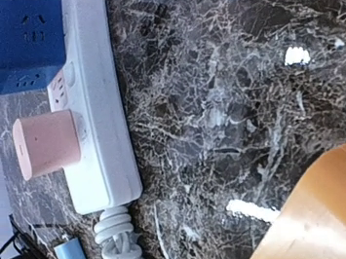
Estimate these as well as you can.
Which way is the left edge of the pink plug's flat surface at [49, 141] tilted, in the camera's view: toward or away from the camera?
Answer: toward
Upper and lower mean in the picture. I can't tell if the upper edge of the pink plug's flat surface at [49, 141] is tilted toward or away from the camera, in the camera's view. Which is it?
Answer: away
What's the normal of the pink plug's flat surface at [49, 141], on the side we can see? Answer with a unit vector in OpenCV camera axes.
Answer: [0.63, -0.26, -0.73]
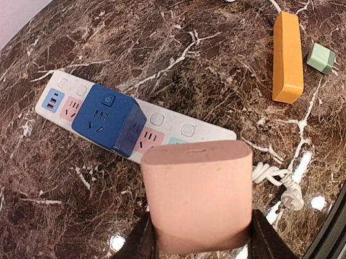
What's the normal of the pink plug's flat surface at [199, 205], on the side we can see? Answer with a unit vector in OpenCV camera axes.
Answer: [-0.09, 0.19, -0.98]
